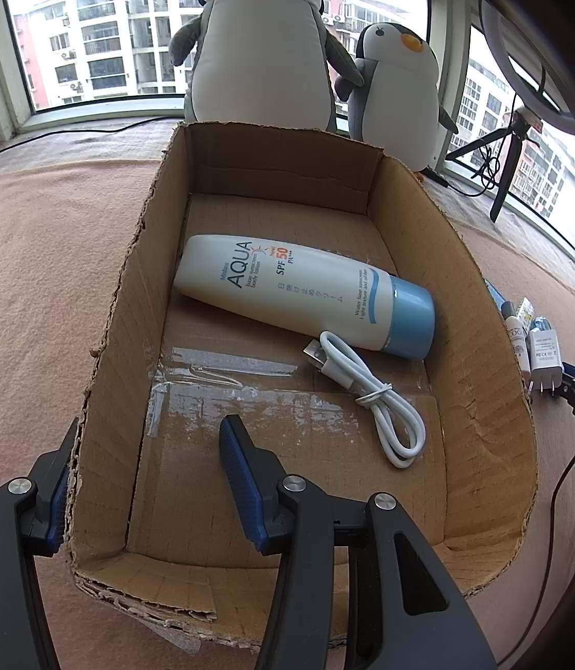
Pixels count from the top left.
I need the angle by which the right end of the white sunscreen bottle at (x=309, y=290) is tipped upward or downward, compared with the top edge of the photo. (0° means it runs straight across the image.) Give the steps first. Ends: right (x=434, y=331); left (x=177, y=261)
Result: Downward by 15 degrees.
